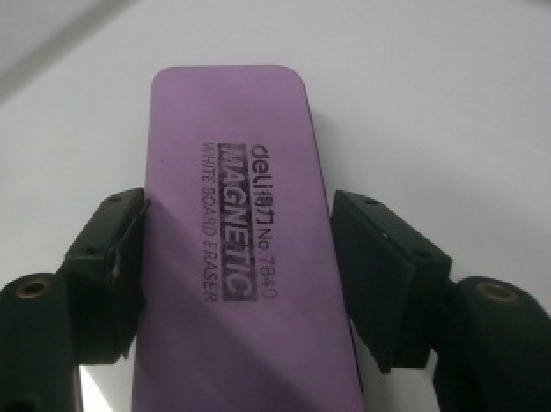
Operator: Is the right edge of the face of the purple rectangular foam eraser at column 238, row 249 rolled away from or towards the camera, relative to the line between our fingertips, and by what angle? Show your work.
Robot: Normal (right, down, forward): [0.16, -0.43, -0.89]
Line between the fingertips: [0.98, 0.00, 0.20]
Result: towards by 1 degree
